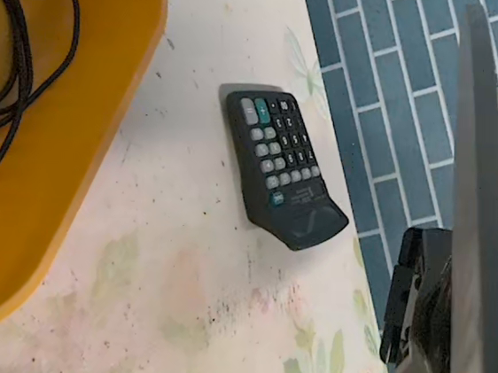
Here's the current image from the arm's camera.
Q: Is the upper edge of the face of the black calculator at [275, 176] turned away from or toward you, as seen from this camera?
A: Away from me.
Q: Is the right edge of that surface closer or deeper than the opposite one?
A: Deeper.
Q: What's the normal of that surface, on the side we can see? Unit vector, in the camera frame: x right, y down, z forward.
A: [0.78, -0.34, -0.53]
